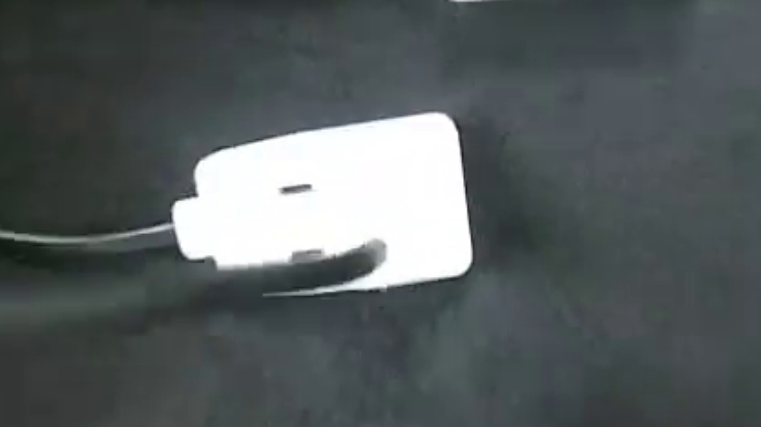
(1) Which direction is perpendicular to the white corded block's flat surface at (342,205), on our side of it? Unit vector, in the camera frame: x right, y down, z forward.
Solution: x=-0.03, y=0.28, z=-0.96
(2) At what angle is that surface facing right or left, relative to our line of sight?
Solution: 4 deg left
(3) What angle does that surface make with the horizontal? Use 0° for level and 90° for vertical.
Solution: 8 deg
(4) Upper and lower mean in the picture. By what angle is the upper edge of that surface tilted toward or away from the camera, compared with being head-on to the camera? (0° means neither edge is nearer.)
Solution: 16 deg toward
